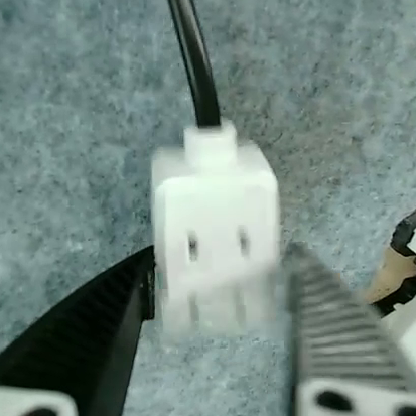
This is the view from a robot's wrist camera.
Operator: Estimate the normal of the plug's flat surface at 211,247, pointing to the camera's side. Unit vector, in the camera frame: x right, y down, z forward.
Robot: (0.12, 0.33, -0.94)
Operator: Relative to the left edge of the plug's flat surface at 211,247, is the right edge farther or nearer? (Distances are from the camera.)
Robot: farther
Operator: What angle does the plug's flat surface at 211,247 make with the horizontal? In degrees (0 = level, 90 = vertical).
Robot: 22 degrees
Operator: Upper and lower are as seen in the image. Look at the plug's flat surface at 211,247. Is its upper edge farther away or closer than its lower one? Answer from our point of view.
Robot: closer
